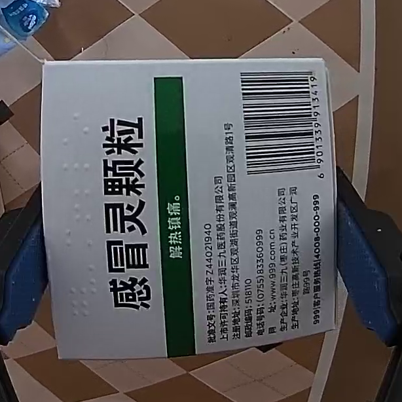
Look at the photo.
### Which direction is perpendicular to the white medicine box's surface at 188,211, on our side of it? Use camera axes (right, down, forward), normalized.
[0.13, 0.10, -0.99]

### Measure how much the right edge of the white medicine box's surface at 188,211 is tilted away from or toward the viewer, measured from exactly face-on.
Away by 6°

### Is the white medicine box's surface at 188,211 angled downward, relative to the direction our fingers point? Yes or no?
No

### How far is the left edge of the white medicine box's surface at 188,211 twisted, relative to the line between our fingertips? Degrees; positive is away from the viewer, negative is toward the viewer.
-7

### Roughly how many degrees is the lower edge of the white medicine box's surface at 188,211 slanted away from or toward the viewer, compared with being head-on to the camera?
Away by 7°

